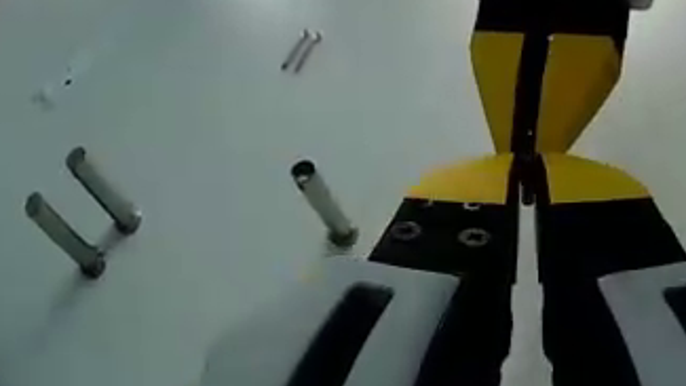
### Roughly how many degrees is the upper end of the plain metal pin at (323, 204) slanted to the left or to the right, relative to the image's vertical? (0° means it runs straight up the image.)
33° to the left

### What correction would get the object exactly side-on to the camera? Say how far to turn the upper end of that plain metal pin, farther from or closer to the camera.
turn it 53° farther from the camera

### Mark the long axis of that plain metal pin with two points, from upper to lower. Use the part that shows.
(298, 162) and (351, 245)

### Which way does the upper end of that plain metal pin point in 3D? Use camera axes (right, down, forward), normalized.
x=-0.29, y=-0.54, z=-0.79

